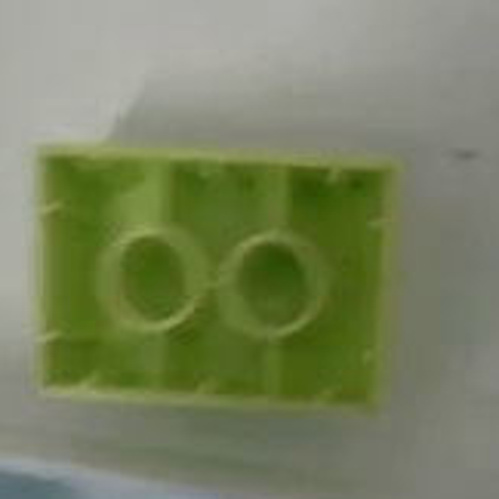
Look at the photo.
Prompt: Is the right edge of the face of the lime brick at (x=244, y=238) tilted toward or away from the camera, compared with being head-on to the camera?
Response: toward

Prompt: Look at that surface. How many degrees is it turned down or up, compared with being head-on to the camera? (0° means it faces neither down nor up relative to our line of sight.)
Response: up by 8 degrees

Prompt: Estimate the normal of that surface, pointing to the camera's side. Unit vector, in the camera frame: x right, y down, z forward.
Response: [-0.19, -0.13, -0.97]

